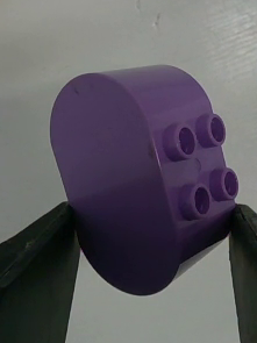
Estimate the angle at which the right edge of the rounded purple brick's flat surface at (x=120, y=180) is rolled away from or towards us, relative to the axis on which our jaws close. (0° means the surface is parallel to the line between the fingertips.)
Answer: 32° towards.
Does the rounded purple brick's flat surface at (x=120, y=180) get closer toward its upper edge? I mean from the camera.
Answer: Yes.
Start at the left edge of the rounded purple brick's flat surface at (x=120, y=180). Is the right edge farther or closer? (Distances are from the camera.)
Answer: Closer.
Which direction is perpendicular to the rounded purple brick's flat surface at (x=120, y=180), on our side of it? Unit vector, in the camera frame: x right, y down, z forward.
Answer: [-0.60, 0.29, -0.74]
